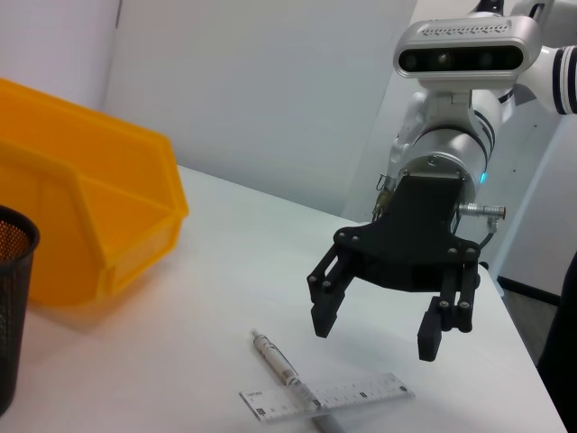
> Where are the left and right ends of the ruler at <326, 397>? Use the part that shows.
<241, 412> and <412, 383>
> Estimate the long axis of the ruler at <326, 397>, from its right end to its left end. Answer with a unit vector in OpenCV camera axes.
[-0.72, -0.11, -0.68]
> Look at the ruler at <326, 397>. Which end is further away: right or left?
The right end.
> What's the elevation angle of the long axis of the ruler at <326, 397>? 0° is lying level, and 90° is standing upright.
7 deg.
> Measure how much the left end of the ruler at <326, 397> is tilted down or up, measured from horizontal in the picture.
10 deg down.
